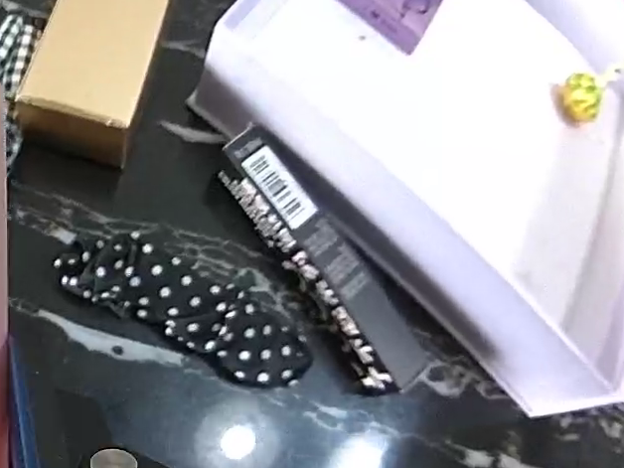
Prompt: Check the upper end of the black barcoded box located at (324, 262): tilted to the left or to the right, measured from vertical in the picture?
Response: left

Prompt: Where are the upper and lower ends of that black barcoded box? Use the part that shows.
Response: (228, 144) and (411, 385)

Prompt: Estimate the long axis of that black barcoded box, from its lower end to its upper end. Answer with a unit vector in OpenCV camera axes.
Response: x=-0.64, y=-0.77, z=0.03

